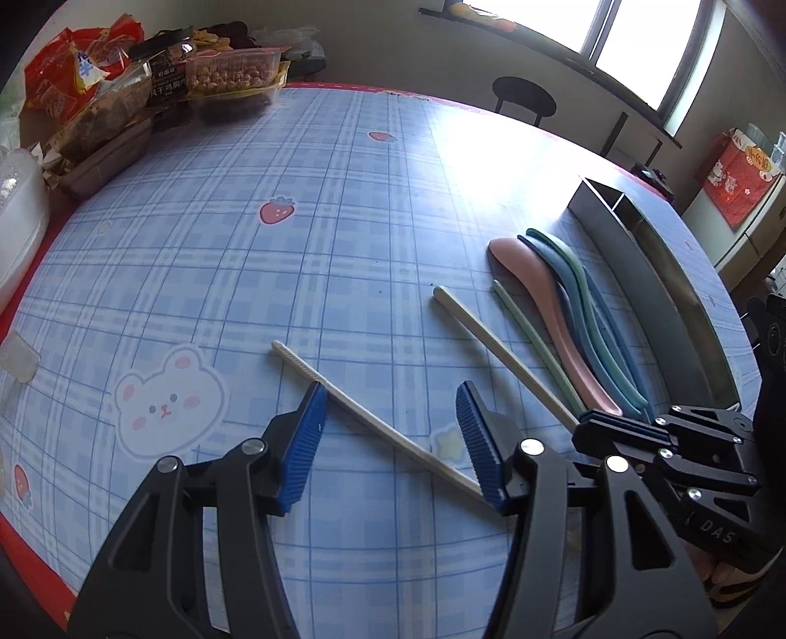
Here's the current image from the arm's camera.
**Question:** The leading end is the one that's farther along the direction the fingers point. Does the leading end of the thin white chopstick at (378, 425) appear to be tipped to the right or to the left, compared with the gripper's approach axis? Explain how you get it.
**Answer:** Ends: left (273, 341); right (490, 498)
Axis, right to left (right, down, forward): x=-0.81, y=-0.57, z=0.17
Fingers: x=-0.01, y=-0.28, z=0.96
Result: to the left

